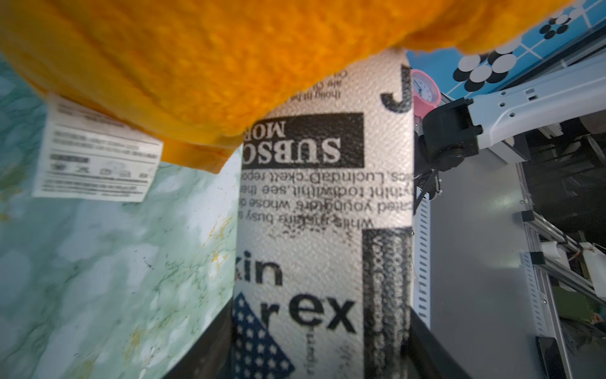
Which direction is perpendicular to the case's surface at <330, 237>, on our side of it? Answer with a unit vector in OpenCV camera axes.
(-0.14, 0.01, -0.99)
